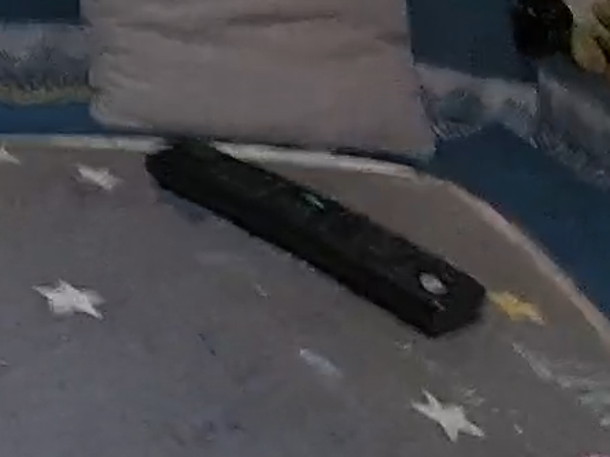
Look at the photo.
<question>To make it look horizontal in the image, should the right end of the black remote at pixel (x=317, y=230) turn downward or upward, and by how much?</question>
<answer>Turn it upward by 28°.</answer>
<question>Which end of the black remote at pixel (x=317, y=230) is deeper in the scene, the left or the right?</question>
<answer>The left end.</answer>
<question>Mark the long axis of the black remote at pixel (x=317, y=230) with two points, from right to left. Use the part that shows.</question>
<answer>(x=475, y=324) and (x=151, y=149)</answer>
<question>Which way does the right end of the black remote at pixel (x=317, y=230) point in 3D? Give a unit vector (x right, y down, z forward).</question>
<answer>[0.76, 0.35, -0.55]</answer>
